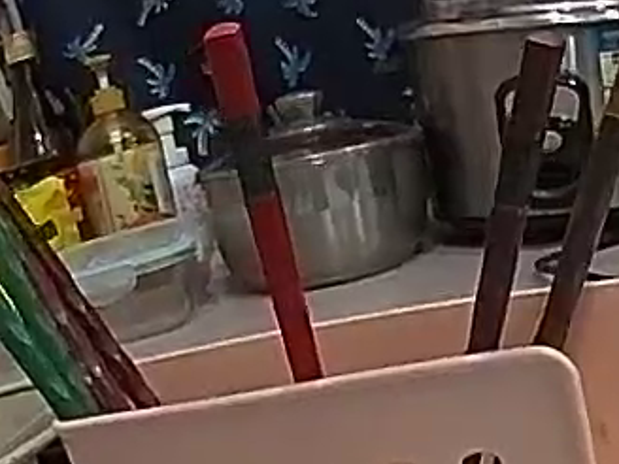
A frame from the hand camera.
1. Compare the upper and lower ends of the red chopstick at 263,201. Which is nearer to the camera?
Upper.
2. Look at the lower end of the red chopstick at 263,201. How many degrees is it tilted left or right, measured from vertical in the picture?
Right by 14°.
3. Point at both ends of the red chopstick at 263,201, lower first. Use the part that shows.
310,382 and 219,22
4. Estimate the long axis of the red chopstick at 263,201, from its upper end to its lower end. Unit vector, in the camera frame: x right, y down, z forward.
[0.22, 0.89, 0.39]
